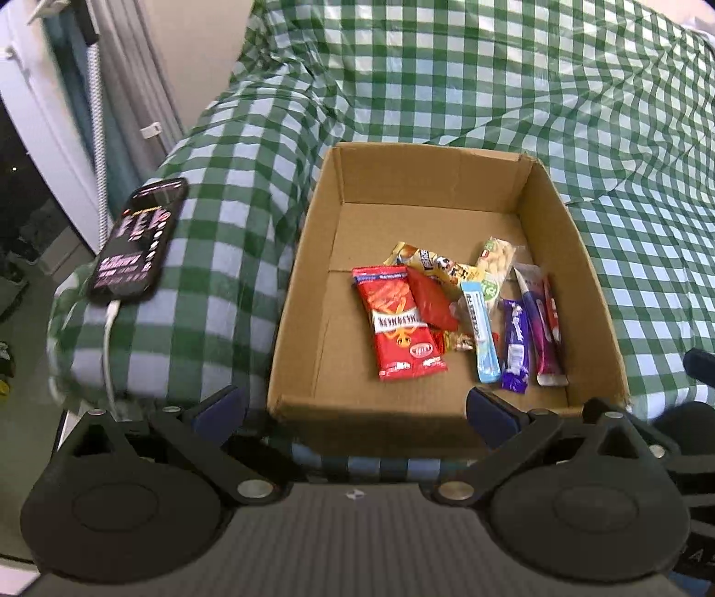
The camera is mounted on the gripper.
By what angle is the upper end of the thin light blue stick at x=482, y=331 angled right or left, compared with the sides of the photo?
12° left
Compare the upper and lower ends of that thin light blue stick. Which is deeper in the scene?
upper
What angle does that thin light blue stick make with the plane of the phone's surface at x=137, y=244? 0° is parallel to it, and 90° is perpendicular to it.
13°
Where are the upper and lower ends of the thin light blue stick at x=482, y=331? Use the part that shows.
x=470, y=280 and x=491, y=383
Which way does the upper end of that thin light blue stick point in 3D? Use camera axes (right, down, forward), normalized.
x=-0.09, y=-0.92, z=0.39
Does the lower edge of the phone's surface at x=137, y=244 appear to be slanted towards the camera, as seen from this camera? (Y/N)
Y
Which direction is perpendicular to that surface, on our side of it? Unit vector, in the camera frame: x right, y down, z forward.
x=0.01, y=-0.58, z=-0.81
